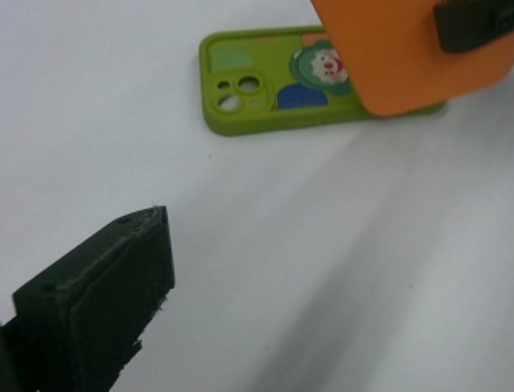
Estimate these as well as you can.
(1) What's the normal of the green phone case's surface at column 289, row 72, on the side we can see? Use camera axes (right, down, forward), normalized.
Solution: [-0.05, -0.48, -0.87]
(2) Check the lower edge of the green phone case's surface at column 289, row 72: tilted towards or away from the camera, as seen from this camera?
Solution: towards the camera
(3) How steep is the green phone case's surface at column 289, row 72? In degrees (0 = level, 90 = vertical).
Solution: 2 degrees
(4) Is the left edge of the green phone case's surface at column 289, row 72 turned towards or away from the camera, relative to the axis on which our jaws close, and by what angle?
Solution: 5 degrees towards the camera
